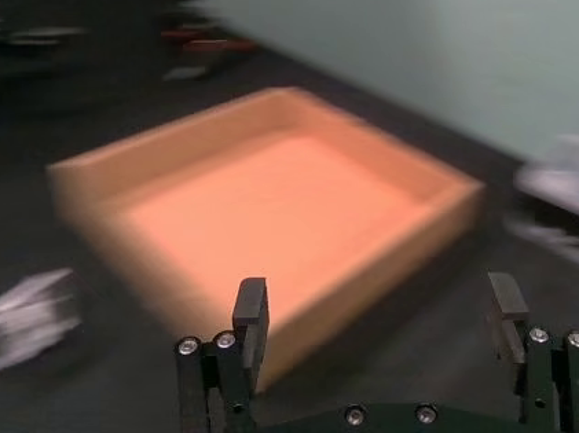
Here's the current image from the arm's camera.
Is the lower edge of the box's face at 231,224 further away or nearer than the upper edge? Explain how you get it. Normal (right, down, forward): x=0.06, y=-0.77, z=-0.63
Result: Nearer
